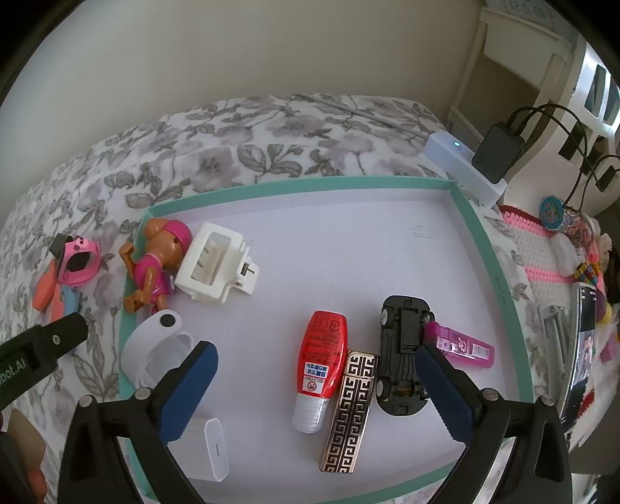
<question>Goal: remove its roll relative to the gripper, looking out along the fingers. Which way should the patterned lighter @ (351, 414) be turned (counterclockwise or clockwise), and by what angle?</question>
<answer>turn it counterclockwise by 17°</answer>
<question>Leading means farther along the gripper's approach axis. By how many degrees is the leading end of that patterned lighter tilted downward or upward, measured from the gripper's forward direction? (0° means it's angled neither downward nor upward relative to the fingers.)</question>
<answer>upward by 51°</answer>
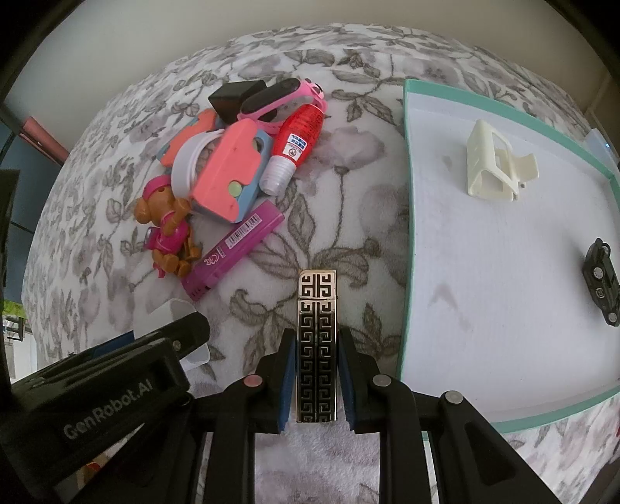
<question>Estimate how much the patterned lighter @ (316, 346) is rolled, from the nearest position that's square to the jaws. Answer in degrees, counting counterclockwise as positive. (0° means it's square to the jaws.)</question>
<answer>0</answer>
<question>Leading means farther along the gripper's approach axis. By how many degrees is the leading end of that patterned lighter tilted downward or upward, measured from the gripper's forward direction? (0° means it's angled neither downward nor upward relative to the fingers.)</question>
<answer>upward by 65°</answer>
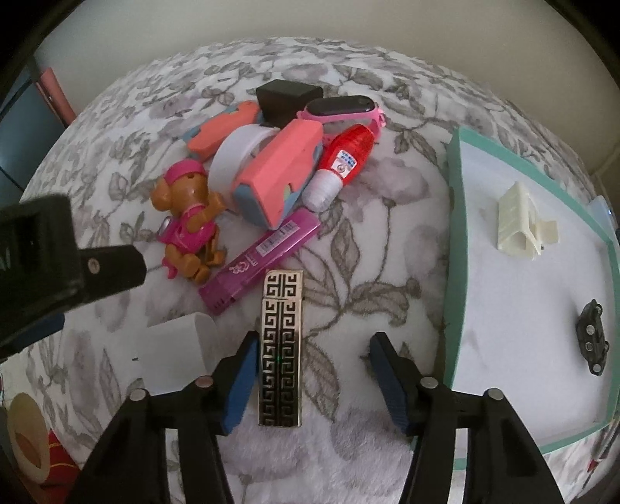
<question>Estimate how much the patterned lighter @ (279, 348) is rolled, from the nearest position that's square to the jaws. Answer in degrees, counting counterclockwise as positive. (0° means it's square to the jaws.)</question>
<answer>-1</answer>
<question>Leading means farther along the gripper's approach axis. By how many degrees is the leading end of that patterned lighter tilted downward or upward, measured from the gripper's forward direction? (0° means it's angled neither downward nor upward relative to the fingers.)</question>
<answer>upward by 57°</answer>
